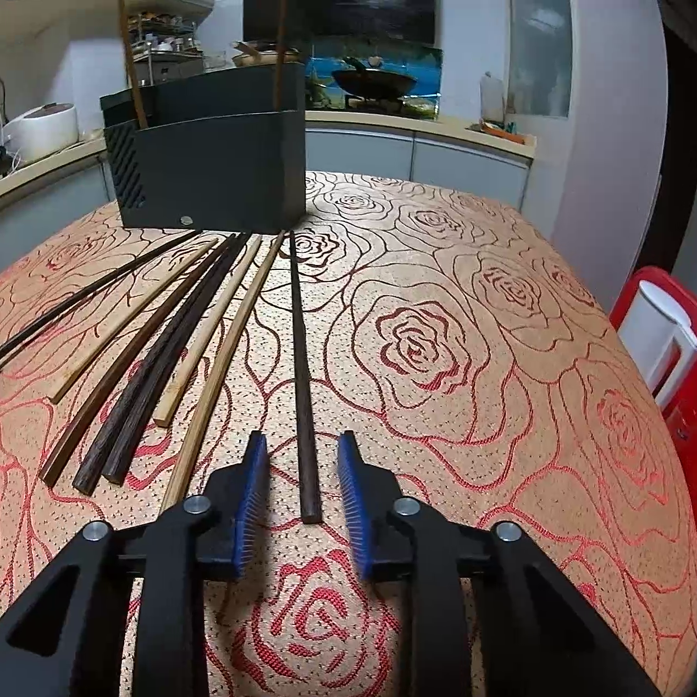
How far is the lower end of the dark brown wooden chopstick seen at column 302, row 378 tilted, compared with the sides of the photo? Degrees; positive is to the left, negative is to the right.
-4
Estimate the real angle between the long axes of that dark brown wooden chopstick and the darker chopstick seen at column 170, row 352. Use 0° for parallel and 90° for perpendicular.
8 degrees
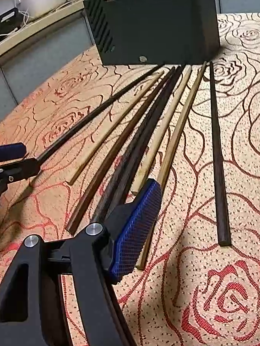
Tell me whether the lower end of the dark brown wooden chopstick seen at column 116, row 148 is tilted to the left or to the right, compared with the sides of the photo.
to the left
